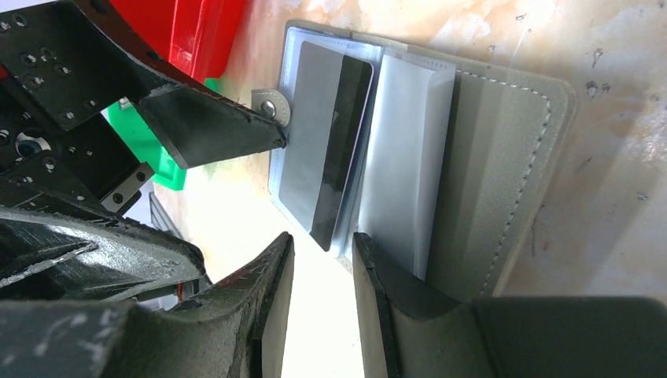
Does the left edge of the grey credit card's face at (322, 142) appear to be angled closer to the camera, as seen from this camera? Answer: Nope.
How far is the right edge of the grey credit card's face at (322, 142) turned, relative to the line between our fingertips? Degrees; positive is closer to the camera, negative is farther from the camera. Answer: 53
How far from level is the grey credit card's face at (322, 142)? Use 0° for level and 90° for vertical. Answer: 2 degrees.
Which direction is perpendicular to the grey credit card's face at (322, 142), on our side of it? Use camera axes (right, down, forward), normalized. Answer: [-0.79, 0.11, -0.60]
